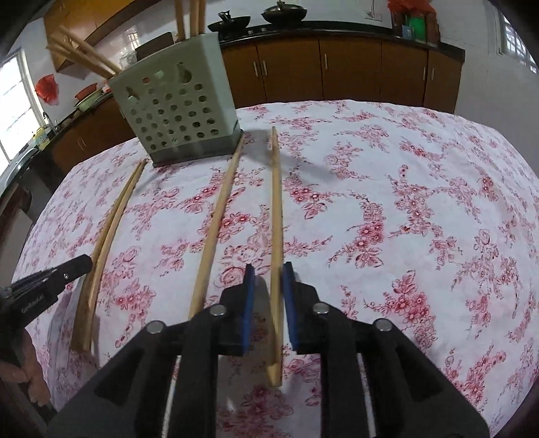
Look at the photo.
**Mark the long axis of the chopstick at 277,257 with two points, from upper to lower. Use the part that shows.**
275,126 and 275,386

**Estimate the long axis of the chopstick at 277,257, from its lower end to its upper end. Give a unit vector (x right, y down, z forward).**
(0.02, -0.78, 0.62)

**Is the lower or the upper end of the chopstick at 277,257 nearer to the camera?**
The lower end.

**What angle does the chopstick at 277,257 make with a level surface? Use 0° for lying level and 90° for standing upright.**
0 degrees.

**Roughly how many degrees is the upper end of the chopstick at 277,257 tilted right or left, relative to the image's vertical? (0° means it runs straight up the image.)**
0 degrees.

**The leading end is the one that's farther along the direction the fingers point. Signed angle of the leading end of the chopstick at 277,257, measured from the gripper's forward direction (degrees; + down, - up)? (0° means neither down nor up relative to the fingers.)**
-37

